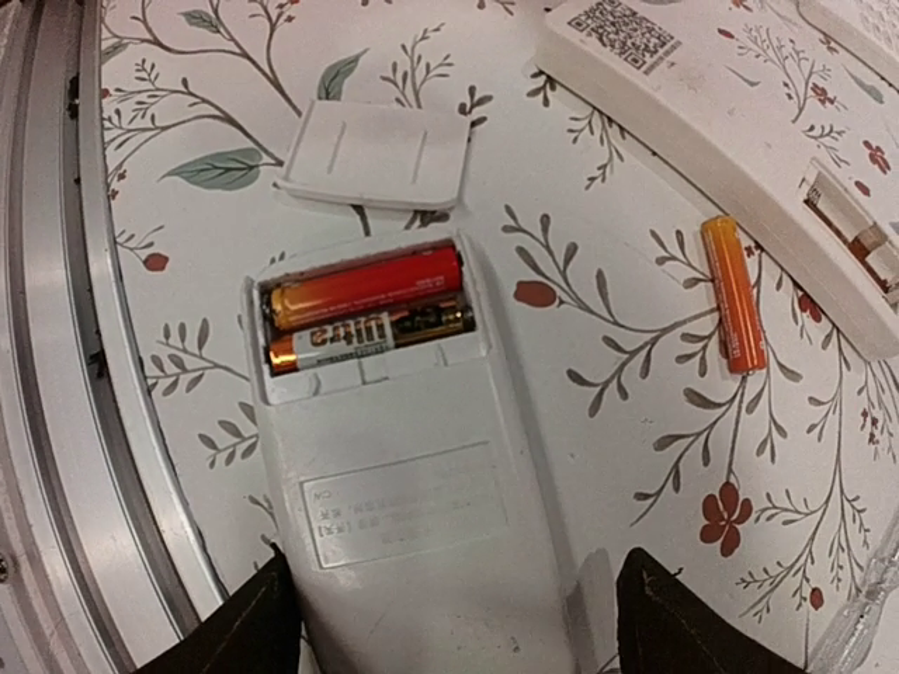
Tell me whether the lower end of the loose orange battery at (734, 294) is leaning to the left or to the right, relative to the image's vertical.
to the right
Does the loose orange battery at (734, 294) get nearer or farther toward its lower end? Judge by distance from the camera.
nearer
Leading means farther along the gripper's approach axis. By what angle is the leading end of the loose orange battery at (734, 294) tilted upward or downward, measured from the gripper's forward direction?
upward by 51 degrees
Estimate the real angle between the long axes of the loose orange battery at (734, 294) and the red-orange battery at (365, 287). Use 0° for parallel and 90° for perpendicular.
80 degrees
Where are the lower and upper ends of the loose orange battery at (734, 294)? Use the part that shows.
(749, 373) and (714, 217)
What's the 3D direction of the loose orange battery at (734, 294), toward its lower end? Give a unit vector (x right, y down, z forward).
[0.07, 0.97, -0.23]
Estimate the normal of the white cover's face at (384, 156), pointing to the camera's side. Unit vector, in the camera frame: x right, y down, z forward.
[0.03, -0.26, -0.96]
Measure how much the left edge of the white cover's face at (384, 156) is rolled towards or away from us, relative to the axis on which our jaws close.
towards us by 3 degrees
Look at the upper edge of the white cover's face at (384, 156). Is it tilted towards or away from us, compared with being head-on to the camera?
away from us
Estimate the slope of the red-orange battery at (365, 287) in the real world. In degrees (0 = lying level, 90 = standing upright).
1 degree
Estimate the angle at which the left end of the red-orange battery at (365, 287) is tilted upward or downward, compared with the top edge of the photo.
downward by 14 degrees
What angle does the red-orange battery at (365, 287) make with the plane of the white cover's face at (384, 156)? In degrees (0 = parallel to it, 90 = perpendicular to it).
2 degrees
